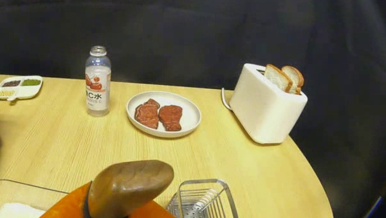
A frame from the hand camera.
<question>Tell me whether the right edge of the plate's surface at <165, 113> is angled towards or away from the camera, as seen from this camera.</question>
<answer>Away</answer>
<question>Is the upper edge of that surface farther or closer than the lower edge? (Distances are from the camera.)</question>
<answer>Farther</answer>
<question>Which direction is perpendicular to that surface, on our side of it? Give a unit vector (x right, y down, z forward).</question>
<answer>[0.24, -0.80, -0.55]</answer>
